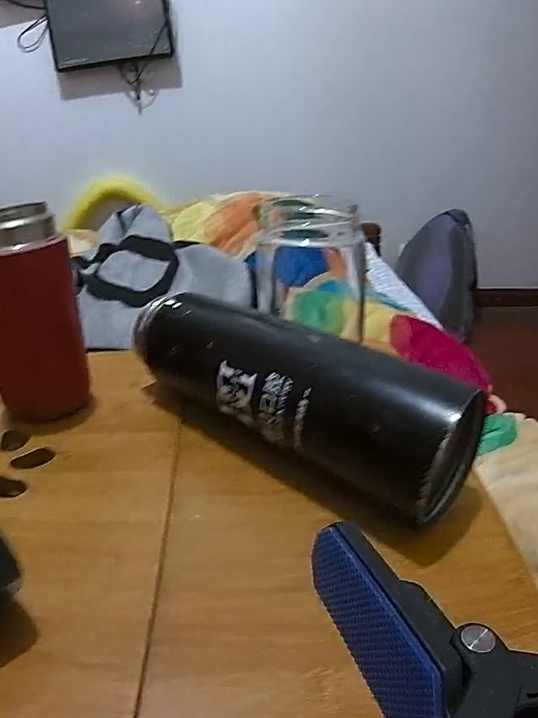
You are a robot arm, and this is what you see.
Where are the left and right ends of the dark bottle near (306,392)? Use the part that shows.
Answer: (137,320) and (470,469)
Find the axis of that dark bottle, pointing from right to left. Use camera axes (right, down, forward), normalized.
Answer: (-0.74, -0.30, 0.60)
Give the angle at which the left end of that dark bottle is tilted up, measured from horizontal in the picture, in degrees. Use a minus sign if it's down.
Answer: 24
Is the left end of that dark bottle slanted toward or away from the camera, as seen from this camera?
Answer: Away from the camera.
